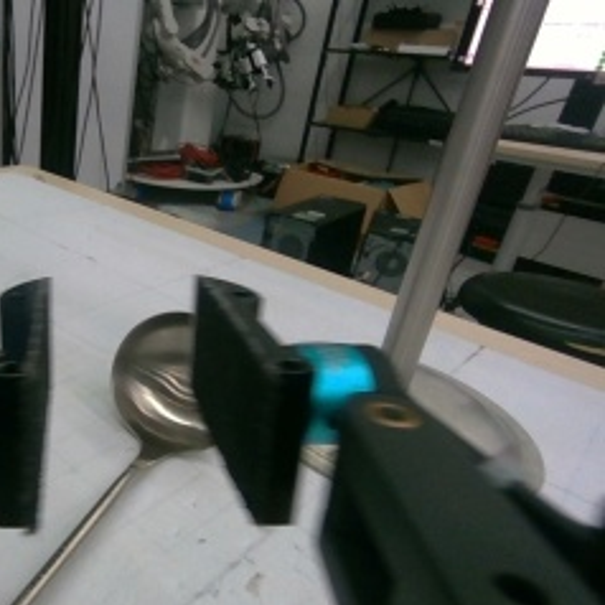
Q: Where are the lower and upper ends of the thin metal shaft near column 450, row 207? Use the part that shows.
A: column 393, row 378 and column 521, row 0
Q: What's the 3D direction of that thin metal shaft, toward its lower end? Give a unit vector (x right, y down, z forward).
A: x=-0.20, y=0.91, z=0.36
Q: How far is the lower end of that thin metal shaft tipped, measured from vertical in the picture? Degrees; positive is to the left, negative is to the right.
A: 19
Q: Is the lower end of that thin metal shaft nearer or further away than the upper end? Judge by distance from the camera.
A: Further away
